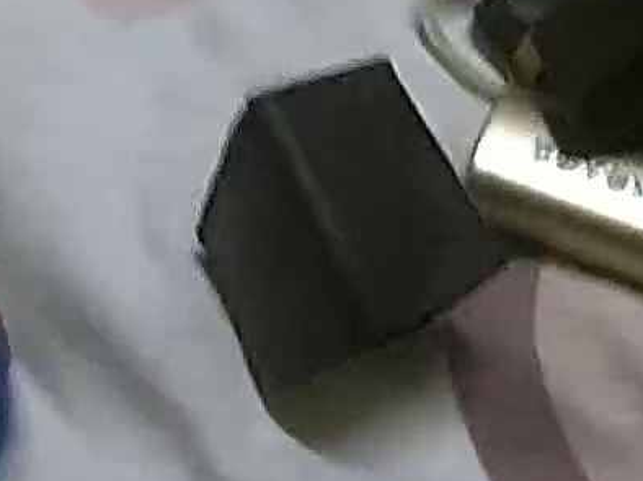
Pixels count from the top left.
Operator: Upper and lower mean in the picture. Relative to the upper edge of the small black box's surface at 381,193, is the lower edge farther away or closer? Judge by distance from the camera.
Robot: closer
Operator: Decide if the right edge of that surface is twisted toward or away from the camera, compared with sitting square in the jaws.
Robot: away from the camera
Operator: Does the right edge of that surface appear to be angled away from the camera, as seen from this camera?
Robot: yes
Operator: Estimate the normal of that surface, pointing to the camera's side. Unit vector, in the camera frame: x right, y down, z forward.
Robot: (0.18, -0.47, -0.86)
